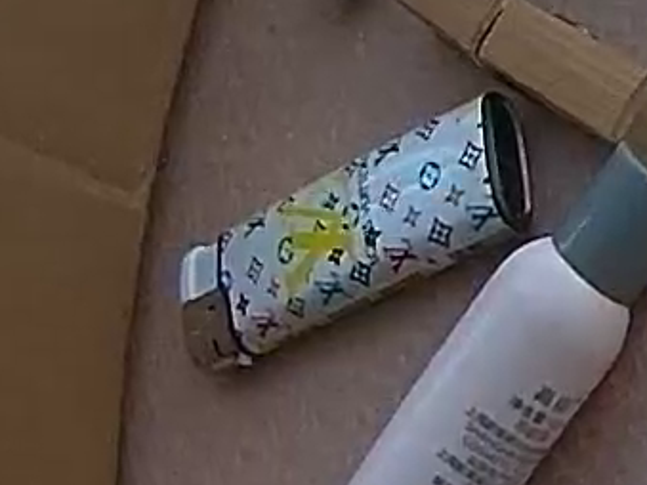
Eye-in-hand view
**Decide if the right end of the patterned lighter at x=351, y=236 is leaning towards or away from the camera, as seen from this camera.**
towards the camera

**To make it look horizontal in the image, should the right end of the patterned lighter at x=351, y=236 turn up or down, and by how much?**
turn it 30° down

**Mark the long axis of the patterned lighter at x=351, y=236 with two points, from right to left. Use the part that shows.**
x=526, y=137 and x=182, y=338

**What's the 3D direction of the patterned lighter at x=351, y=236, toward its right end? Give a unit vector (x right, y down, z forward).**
[0.68, -0.37, -0.63]

